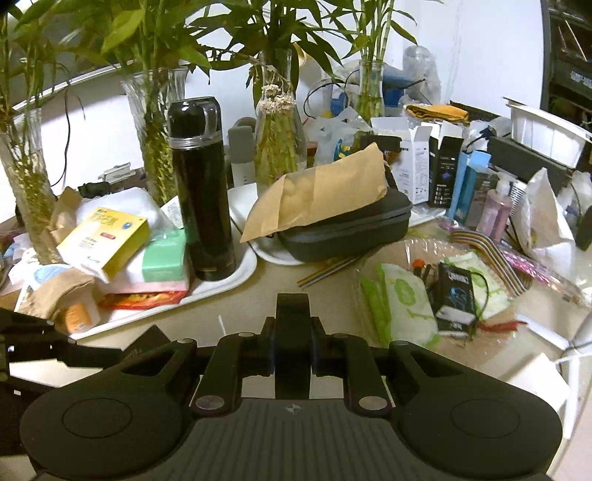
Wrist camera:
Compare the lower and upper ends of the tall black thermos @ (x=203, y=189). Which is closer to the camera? upper
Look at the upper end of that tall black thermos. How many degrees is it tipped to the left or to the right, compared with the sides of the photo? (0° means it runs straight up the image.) 8 degrees left
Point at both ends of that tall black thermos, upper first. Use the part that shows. (x=193, y=97) and (x=218, y=280)
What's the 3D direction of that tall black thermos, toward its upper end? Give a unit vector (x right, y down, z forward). [0.03, -0.82, -0.57]
